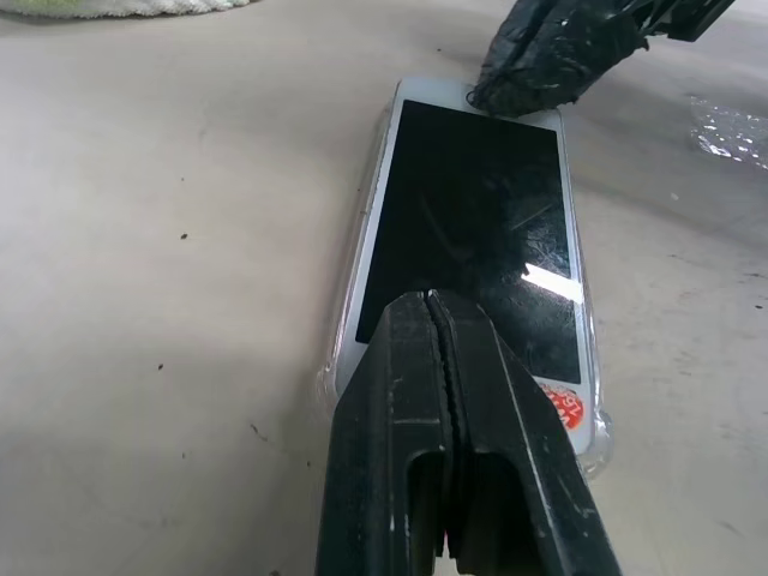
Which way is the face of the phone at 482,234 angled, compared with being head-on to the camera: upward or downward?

Up

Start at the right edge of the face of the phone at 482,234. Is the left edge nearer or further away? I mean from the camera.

Nearer

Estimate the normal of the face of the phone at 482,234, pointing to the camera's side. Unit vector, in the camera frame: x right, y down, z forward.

(0.13, -0.57, -0.81)

